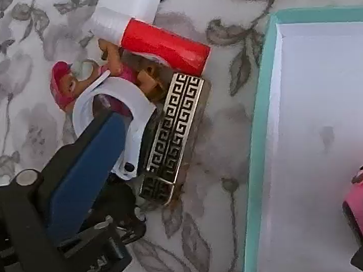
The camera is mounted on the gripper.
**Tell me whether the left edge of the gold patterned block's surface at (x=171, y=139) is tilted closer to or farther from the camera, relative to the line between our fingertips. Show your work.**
Normal (right, down, forward): (-0.36, -0.08, -0.93)
Line between the fingertips: (0.98, 0.04, -0.21)
Result: farther

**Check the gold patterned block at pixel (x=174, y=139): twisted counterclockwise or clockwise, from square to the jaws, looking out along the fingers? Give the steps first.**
Ends: upper (x=194, y=75); lower (x=157, y=202)
Axis, lower to upper (right, down, forward): (0.29, -0.96, -0.02)
Fingers: (0.20, -0.59, 0.79)
Result: CW

